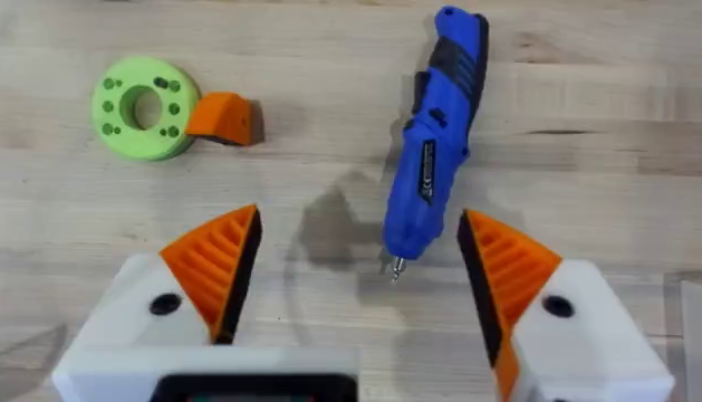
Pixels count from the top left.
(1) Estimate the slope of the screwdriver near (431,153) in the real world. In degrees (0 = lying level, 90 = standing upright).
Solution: 3 deg
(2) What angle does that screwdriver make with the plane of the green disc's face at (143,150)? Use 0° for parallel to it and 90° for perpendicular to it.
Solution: 3 deg
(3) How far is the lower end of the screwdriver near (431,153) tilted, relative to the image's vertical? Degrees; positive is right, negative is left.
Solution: -15
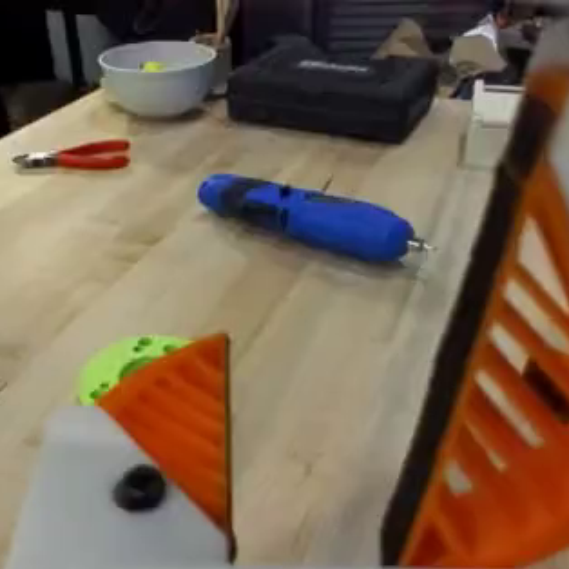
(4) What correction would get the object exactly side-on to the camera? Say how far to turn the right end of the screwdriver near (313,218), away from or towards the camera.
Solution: Turn it away from the camera by 28 deg
